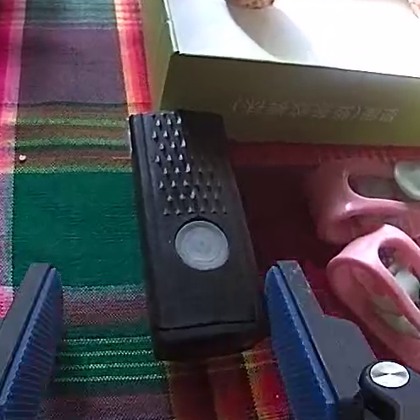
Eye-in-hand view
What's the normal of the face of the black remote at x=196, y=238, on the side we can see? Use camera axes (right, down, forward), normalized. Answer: (0.17, -0.51, -0.84)
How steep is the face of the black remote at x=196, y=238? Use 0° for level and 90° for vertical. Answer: 3°
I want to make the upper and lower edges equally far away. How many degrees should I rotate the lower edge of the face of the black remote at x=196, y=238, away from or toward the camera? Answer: turn it away from the camera by 28°
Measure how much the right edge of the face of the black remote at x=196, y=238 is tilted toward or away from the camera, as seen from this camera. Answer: away by 10°
